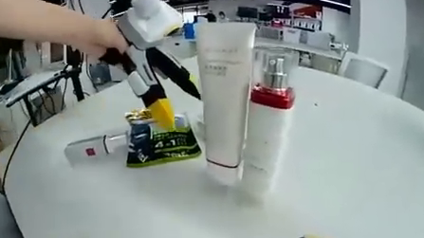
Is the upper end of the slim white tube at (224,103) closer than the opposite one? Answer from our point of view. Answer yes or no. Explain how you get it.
Ends: upper (222,22); lower (222,184)
Axis, lower to upper (right, down, forward): (-0.02, -0.92, -0.38)
Result: yes
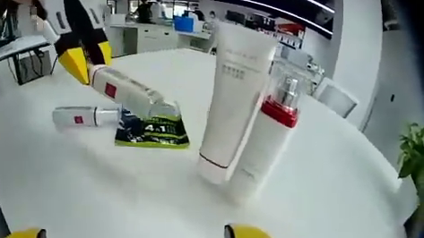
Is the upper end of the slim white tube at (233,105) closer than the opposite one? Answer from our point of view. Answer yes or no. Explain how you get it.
Ends: upper (248,28); lower (207,180)
Axis, lower to upper (right, down, forward): (0.25, -0.89, -0.38)
Result: yes
